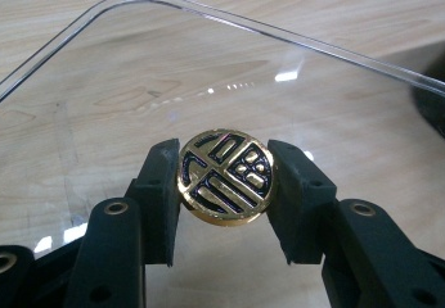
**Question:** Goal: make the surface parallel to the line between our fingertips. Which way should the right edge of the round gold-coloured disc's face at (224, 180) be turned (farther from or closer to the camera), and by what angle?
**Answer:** Turn it farther from the camera by 1°.

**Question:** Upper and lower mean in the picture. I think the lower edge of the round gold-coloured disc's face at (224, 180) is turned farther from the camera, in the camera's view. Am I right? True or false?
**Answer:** False.

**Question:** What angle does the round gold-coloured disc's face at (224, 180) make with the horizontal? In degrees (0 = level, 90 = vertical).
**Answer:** 6°.

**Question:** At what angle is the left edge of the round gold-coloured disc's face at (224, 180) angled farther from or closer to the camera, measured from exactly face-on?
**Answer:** Closer by 5°.

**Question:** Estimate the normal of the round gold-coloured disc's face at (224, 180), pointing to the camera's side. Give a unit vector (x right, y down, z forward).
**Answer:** [0.07, -0.46, -0.88]

